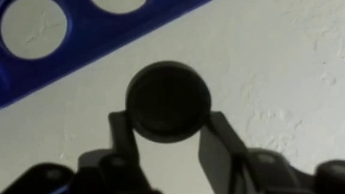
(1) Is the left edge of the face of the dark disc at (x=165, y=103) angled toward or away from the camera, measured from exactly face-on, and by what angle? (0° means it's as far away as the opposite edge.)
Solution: 5° toward
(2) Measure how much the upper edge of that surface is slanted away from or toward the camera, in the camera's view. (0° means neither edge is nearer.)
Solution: 0°
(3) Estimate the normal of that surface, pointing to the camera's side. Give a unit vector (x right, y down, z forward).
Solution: (0.10, -0.01, -0.99)
